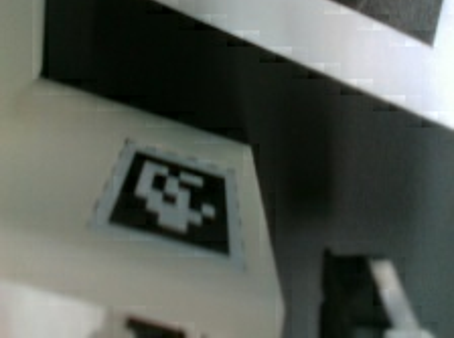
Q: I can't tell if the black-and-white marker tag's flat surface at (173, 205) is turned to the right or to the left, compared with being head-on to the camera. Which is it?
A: To the right
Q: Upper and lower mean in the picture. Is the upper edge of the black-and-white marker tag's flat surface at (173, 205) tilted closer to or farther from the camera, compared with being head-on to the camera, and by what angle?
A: Farther from the camera by 65°
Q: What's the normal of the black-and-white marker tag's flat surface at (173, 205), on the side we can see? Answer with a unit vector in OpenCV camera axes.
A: x=0.21, y=-0.92, z=-0.33
